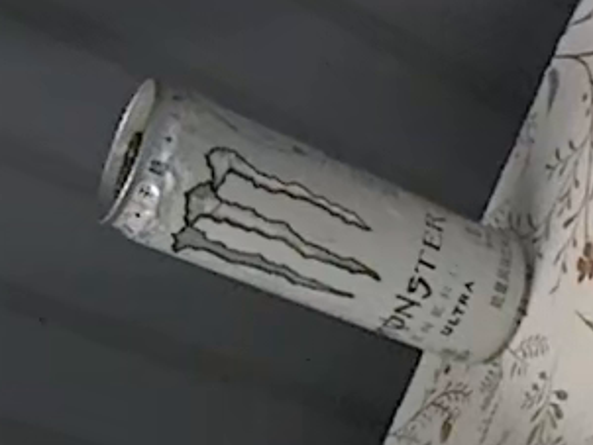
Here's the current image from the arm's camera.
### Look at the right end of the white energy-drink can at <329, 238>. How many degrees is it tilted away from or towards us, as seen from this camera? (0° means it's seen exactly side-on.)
16° away

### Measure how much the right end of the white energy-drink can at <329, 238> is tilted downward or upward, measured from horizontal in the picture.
23° down

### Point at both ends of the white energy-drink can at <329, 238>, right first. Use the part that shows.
<519, 321> and <110, 143>

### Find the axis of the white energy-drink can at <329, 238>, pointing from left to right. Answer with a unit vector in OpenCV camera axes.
x=0.89, y=0.37, z=0.25

